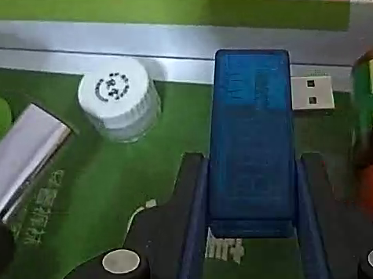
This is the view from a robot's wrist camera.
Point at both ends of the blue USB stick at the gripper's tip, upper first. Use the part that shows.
(x=246, y=49) and (x=254, y=238)
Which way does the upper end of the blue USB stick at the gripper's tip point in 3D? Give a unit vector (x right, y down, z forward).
x=0.03, y=-0.91, z=0.42
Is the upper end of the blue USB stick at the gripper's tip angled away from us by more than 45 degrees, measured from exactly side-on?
no
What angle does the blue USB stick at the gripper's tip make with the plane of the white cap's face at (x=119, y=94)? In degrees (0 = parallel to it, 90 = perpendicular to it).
1 degree
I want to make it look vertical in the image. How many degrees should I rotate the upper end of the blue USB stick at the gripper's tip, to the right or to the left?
turn it to the right by 2 degrees
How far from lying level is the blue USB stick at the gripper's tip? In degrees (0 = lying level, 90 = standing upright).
5 degrees
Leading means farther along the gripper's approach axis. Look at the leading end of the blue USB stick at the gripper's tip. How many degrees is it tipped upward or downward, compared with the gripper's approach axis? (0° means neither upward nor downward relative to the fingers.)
upward by 39 degrees
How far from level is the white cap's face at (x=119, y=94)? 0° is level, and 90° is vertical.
4 degrees
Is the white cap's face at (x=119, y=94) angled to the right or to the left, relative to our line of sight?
to the left
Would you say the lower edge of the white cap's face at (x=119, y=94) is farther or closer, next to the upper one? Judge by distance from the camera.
closer
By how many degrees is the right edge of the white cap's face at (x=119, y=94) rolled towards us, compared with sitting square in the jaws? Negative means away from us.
6
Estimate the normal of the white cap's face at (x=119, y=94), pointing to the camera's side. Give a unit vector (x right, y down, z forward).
x=-0.21, y=-0.43, z=-0.88
